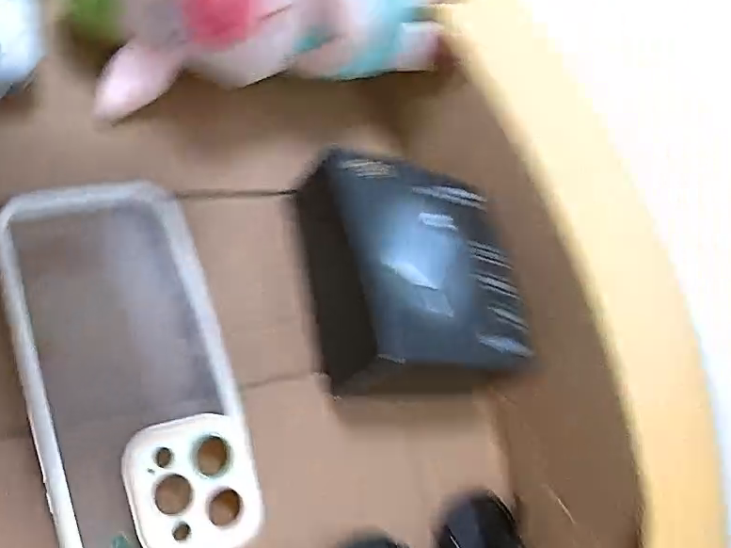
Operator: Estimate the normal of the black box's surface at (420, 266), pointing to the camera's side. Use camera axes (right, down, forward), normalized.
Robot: x=0.56, y=-0.42, z=-0.71
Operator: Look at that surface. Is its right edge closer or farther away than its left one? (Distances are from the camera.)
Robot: farther away
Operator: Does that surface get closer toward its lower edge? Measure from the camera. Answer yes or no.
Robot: yes
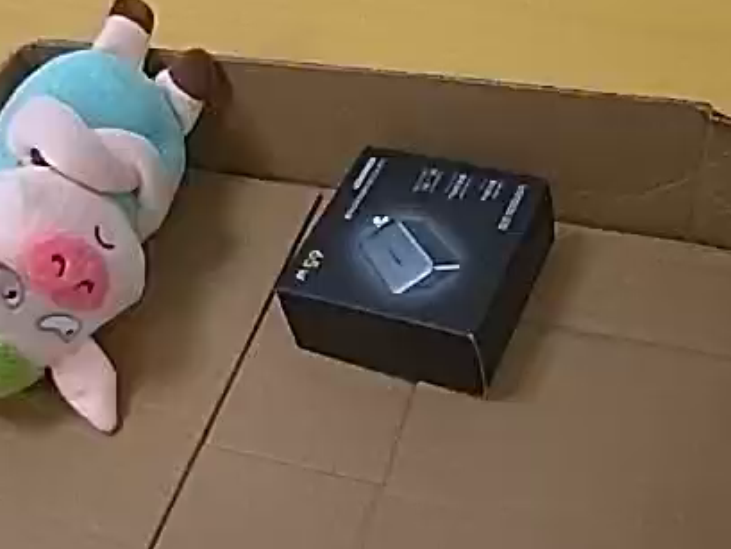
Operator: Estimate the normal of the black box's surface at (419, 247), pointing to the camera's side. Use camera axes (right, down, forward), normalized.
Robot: x=-0.15, y=-0.62, z=-0.77
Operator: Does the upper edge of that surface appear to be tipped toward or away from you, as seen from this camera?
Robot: away
